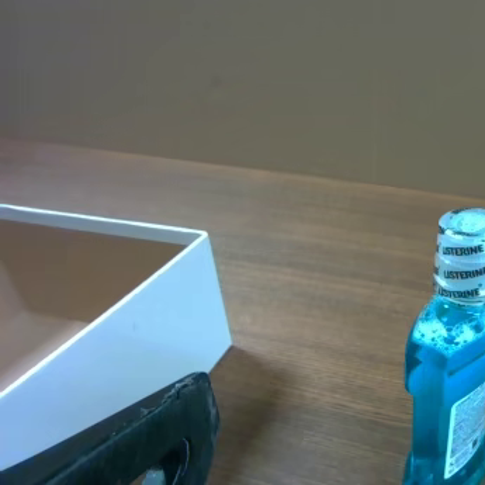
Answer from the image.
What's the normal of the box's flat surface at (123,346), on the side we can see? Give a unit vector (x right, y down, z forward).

[0.87, 0.14, -0.47]

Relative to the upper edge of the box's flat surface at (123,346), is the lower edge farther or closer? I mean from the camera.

farther

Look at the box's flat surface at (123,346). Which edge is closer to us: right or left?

the left edge

